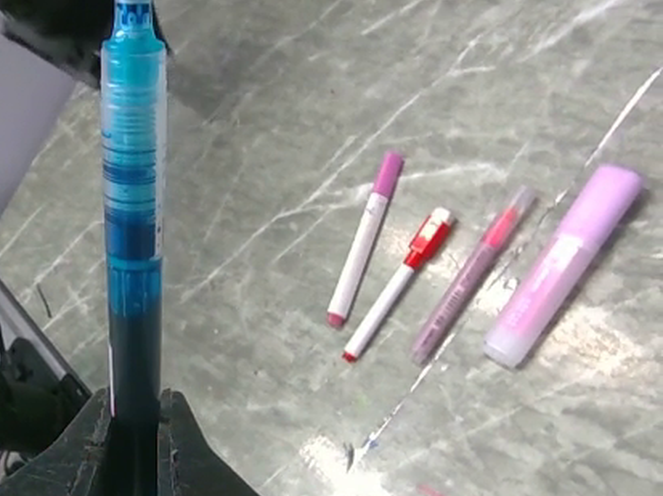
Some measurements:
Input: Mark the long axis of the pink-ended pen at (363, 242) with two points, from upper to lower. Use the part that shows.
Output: (396, 152) and (332, 326)
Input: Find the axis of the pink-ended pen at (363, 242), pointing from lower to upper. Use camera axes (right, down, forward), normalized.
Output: (0.32, -0.92, 0.22)
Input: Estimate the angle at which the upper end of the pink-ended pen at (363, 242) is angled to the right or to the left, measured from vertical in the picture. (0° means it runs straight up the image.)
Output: 20 deg right.
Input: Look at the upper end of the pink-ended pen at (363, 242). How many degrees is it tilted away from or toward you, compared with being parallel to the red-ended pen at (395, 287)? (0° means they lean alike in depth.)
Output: 11 deg away.
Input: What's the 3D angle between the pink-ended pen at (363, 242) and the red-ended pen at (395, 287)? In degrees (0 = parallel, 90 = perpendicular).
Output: 17 deg.
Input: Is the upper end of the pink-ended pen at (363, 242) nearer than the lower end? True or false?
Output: False.
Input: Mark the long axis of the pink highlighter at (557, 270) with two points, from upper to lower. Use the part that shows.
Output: (626, 169) and (495, 361)
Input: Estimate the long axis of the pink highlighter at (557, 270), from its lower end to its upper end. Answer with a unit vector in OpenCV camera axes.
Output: (0.50, -0.87, 0.02)
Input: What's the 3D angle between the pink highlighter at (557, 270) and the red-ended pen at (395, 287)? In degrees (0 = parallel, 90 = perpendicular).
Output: 2 deg.
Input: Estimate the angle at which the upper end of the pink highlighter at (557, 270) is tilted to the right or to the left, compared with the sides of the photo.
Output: 34 deg right.
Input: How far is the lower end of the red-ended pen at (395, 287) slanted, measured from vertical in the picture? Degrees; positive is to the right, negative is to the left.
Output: -35
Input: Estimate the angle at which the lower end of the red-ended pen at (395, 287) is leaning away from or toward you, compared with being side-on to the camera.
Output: 2 deg toward.
